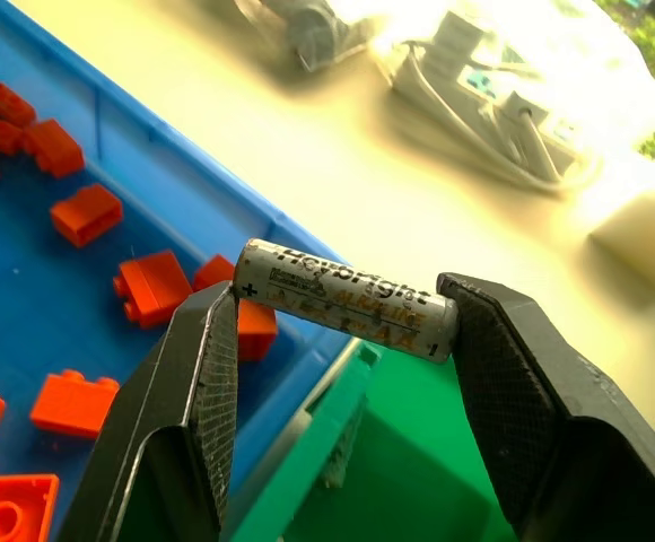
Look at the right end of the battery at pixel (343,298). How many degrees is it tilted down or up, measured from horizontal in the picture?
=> 19 degrees down
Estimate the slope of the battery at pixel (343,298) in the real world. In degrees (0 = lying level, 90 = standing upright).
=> 15 degrees
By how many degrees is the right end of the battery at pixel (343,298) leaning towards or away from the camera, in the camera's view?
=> 6 degrees towards
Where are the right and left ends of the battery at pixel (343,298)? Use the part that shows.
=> (455,337) and (237,262)
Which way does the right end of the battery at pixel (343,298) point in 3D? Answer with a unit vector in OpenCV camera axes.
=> [0.94, 0.31, -0.15]
